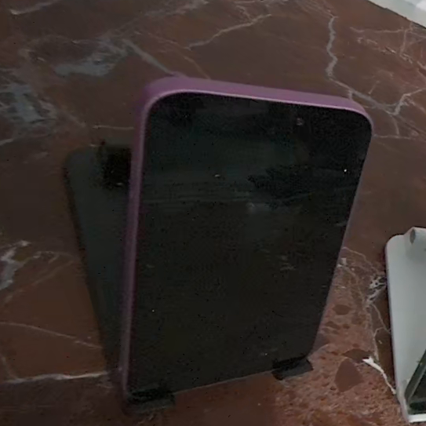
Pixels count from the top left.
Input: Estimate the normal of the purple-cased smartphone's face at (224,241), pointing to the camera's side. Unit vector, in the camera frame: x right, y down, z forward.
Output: [0.21, 0.62, -0.75]
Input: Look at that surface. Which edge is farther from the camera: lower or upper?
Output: Lower.
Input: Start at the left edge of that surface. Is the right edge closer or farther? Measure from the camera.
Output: Farther.
